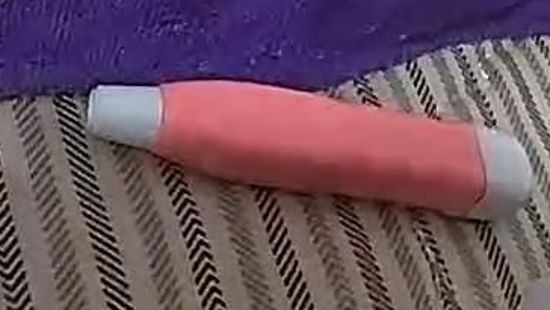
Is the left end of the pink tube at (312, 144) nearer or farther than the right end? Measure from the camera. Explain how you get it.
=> Ends: left (89, 110); right (531, 184)
Axis, right to left (right, down, forward): (-0.93, -0.14, -0.34)
Result: Nearer
